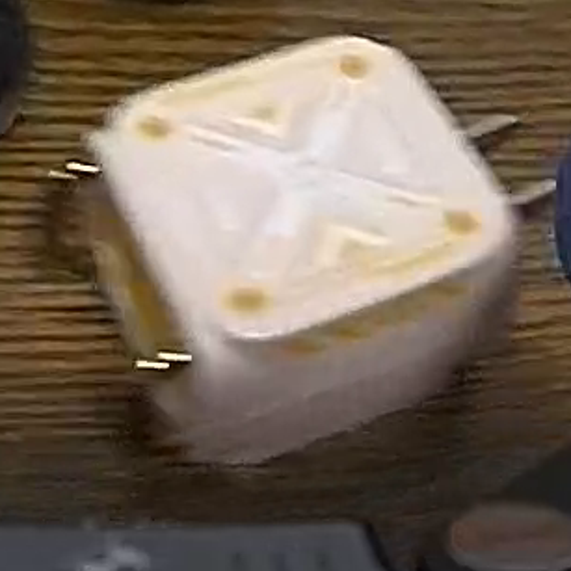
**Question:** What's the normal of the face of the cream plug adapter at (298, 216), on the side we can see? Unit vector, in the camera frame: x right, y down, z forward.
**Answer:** x=0.08, y=-0.54, z=-0.84

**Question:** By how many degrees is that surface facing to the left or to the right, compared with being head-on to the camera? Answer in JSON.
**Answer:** {"direction": "right", "degrees": 6}

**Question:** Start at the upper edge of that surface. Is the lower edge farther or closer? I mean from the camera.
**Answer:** Closer

